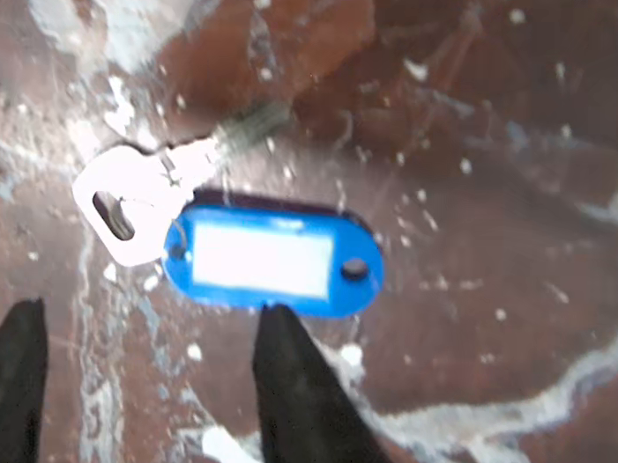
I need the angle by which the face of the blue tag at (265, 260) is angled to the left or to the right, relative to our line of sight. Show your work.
Normal (right, down, forward): (0.08, 0.48, -0.87)
Result: 1 degree right

